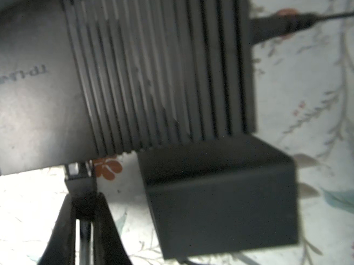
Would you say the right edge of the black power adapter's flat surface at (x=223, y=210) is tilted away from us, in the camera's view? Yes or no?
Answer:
yes
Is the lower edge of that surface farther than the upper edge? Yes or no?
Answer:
yes
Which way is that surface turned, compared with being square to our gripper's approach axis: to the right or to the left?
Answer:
to the left
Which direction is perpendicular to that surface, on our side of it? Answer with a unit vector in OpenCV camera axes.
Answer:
(0.30, 0.36, -0.88)
